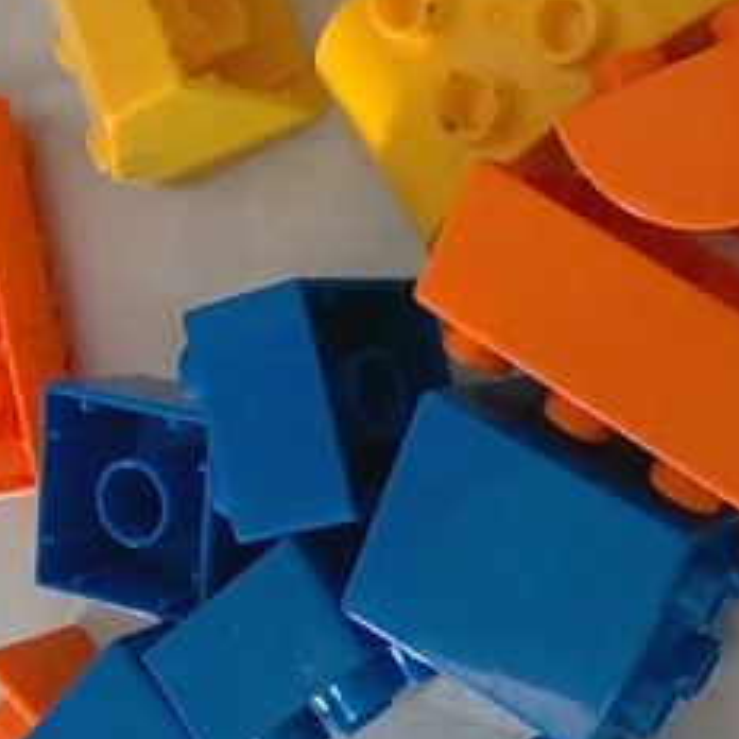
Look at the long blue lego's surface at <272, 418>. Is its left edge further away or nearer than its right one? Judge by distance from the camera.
Further away.
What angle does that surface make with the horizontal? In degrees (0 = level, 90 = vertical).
2°.
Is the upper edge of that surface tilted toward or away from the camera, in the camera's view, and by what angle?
Toward the camera by 7°.
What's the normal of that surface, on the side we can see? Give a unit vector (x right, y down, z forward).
[-0.53, 0.06, -0.85]
